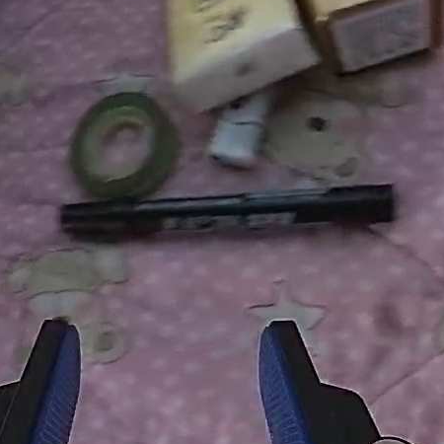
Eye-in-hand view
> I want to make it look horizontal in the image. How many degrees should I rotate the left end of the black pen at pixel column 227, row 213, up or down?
turn it up by 4 deg
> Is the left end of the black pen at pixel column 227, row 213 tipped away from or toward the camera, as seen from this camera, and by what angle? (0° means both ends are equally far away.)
away by 20 deg
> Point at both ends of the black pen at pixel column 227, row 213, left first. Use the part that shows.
column 60, row 223 and column 394, row 201
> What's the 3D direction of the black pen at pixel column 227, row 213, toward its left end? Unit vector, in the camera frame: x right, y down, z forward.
(-0.94, 0.06, 0.32)
